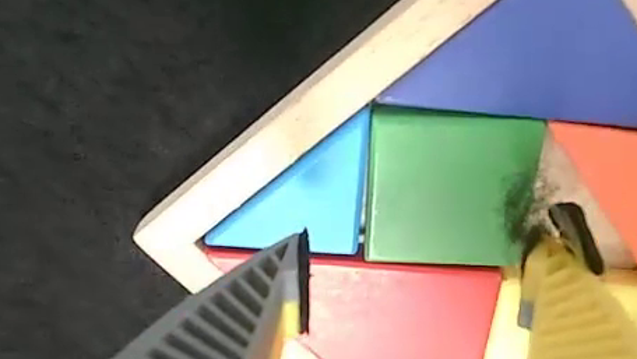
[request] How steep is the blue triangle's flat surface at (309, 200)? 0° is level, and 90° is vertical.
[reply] 0°
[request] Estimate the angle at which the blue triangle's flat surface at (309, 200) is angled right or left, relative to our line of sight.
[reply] 4° left
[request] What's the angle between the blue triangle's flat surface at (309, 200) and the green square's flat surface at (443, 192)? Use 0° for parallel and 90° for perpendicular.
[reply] 1°
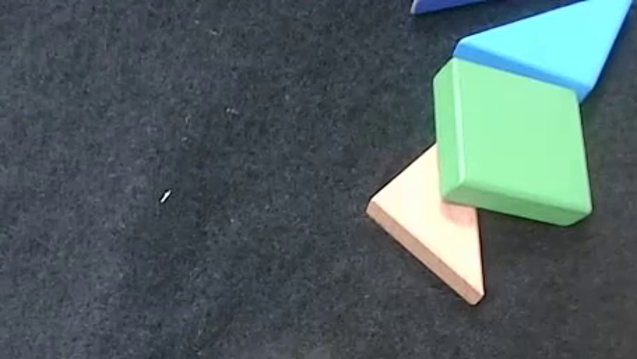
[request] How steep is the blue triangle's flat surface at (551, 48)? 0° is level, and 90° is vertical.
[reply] 2°
